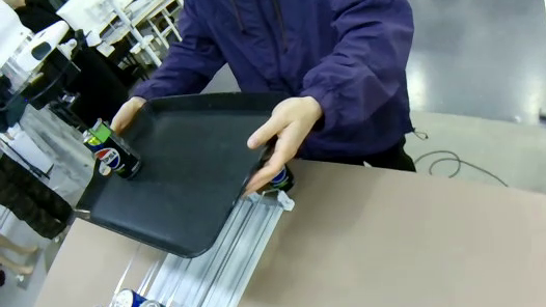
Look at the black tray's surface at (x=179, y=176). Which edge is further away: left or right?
left

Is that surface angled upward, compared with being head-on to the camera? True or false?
true

